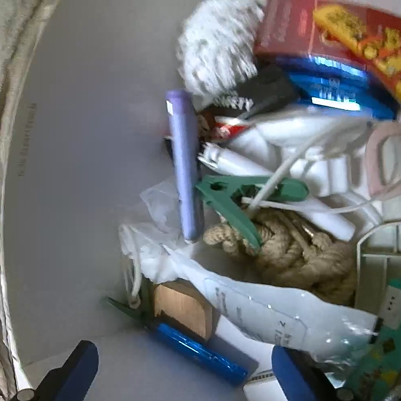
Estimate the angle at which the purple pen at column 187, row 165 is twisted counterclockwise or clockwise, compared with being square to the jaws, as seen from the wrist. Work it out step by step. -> Ends: lower column 193, row 242; upper column 181, row 89
Axis, upper to lower (right, down, forward): x=0.06, y=0.98, z=0.16
Fingers: x=-0.08, y=0.04, z=1.00
Result: counterclockwise by 6°
